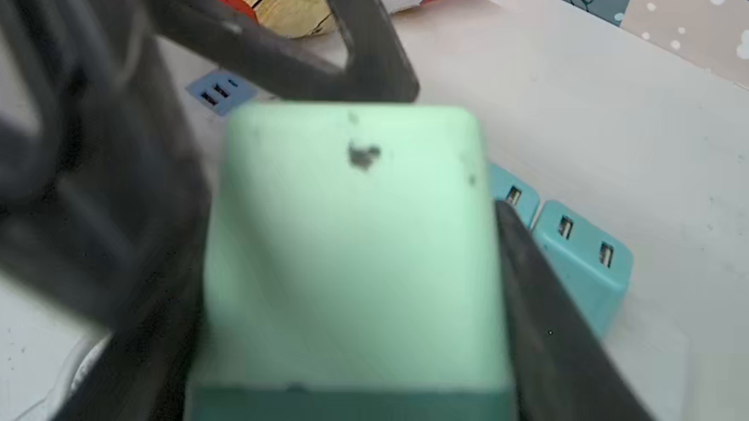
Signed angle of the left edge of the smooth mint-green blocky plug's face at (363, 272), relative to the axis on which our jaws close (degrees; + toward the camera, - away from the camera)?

-2

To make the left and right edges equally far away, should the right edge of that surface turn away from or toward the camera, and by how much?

turn it away from the camera by 1°

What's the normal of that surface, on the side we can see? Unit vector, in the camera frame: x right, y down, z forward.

(0.01, -0.12, -0.99)

